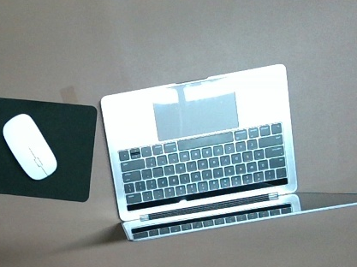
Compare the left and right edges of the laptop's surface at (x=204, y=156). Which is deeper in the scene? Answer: the right edge
